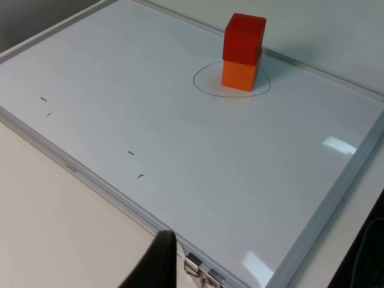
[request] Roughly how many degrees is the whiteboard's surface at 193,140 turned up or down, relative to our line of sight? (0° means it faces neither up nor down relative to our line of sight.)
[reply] up by 43 degrees
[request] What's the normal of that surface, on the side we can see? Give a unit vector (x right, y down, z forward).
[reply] x=-0.03, y=-0.67, z=-0.74
